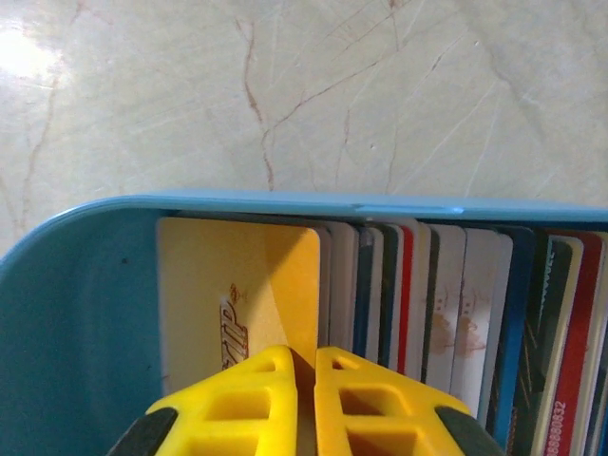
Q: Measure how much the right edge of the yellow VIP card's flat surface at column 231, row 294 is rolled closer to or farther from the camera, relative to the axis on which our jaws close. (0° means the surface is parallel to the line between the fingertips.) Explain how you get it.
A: Normal (right, down, forward): [-0.50, 0.11, -0.86]
Line between the fingertips: [1.00, -0.01, 0.00]
Result: closer to the camera by 30 degrees
